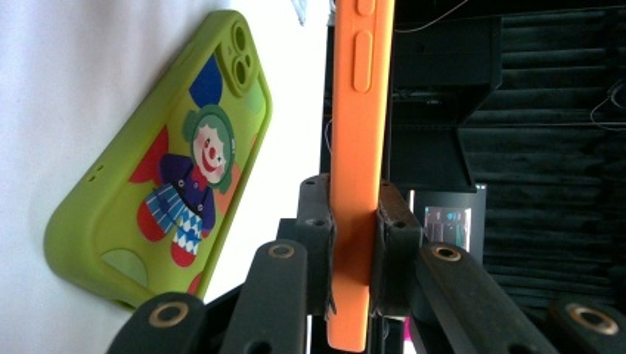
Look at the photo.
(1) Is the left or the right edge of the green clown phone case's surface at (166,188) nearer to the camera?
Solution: Left
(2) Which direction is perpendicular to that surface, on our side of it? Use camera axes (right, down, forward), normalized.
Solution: (0.97, 0.03, -0.23)
